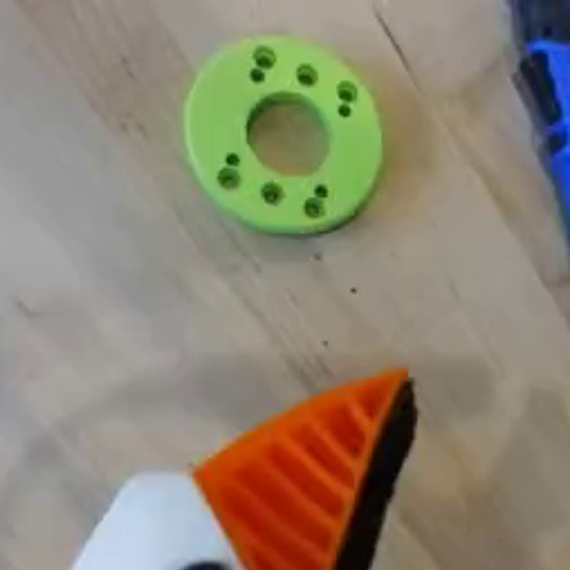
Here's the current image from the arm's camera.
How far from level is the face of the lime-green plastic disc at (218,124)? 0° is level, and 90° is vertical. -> 1°
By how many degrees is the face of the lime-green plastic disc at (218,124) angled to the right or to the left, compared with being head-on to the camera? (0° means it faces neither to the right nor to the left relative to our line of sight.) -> right by 2°
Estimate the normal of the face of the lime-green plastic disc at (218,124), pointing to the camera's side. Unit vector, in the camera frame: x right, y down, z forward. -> [0.08, -0.05, -1.00]
